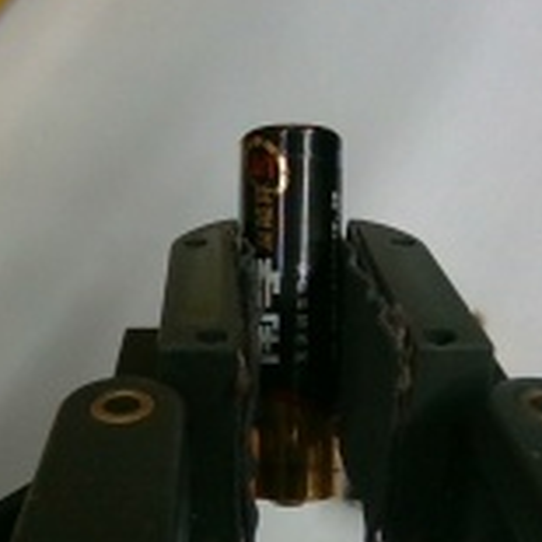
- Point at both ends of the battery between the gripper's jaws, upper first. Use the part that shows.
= (289, 126) and (307, 501)
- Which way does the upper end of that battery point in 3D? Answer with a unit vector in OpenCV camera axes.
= (-0.04, -0.98, 0.18)
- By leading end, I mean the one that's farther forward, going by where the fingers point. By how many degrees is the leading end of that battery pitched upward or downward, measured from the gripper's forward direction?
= up by 61°
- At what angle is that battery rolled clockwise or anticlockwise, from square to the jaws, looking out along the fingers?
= anticlockwise by 2°
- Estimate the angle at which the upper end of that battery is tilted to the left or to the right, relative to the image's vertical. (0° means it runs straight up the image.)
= left by 3°
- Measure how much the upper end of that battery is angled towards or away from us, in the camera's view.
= away by 8°
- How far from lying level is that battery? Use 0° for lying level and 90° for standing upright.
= 10°
